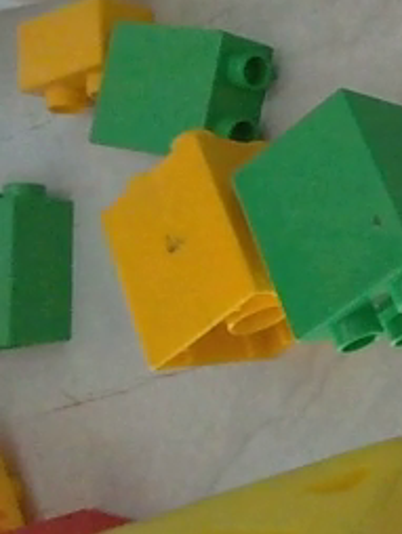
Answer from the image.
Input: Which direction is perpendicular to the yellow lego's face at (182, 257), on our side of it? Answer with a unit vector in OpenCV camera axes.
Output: x=-0.76, y=-0.04, z=-0.65
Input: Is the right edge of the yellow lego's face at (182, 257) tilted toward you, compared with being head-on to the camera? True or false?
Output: true
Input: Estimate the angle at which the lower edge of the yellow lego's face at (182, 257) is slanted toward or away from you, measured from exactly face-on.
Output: 5° toward me
